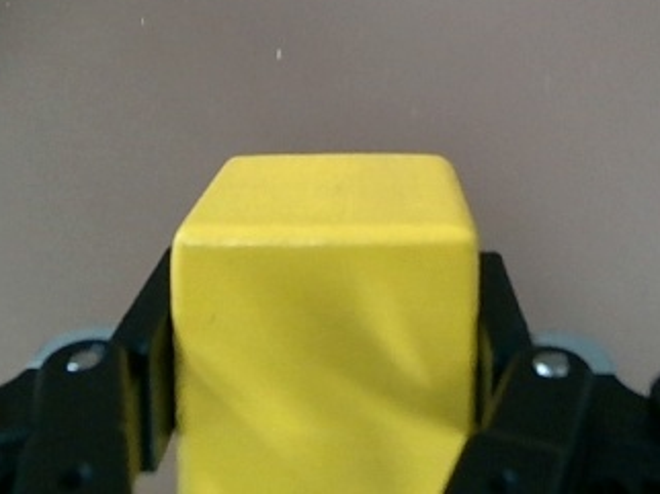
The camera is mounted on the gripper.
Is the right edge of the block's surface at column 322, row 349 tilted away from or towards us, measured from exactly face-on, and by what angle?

4° towards

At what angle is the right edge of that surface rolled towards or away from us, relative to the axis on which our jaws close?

0°

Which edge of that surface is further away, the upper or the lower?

Lower

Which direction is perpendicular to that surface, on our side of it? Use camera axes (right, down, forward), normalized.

[-0.06, 0.31, -0.95]

